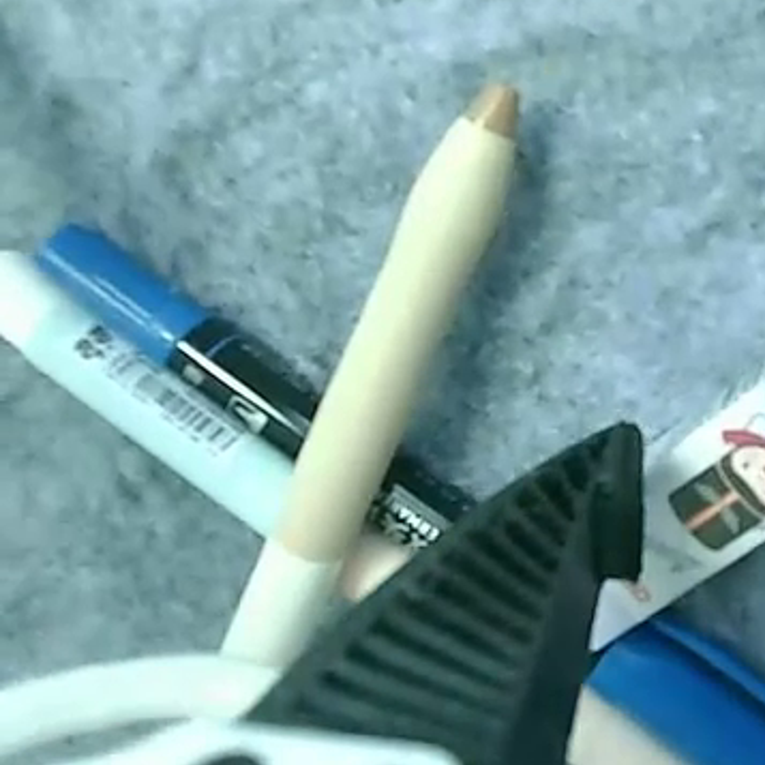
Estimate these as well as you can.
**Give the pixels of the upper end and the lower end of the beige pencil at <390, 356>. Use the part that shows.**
<507, 87> and <256, 662>

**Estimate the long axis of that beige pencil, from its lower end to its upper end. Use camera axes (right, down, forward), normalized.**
(0.34, -0.84, -0.43)

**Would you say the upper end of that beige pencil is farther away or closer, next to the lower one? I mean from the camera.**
closer

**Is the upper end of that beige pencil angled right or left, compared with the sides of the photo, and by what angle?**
right by 24°

